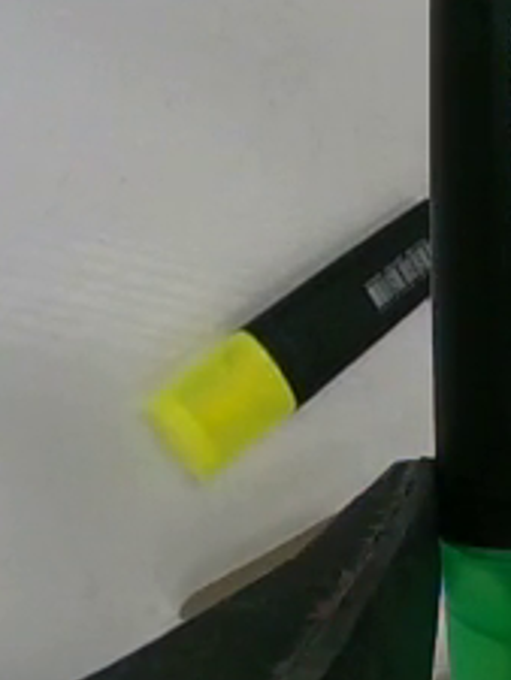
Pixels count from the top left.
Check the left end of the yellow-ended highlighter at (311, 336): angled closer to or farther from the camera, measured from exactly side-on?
closer
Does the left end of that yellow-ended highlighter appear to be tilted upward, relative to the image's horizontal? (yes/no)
no
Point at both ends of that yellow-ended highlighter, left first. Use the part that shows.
(169, 448) and (448, 229)
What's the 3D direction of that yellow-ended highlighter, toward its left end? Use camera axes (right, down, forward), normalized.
x=-0.73, y=0.58, z=-0.36
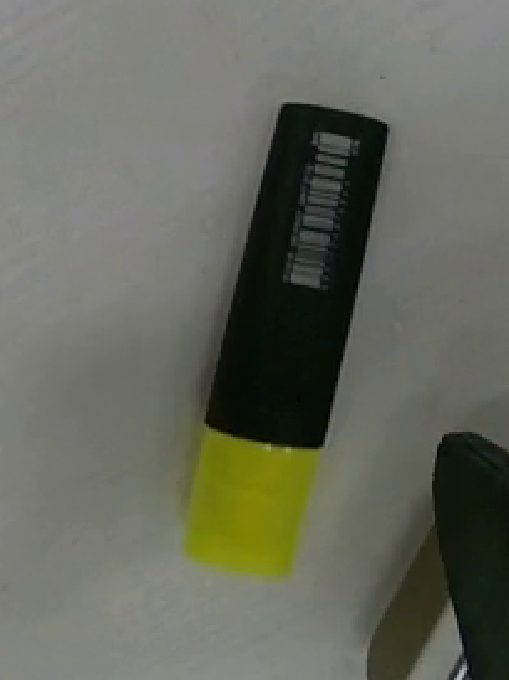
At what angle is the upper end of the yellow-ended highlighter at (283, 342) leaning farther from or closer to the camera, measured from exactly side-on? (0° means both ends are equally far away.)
9° closer
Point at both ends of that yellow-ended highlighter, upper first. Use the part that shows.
(335, 111) and (232, 570)
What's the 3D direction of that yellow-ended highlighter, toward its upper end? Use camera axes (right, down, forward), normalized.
x=0.21, y=-0.96, z=-0.16
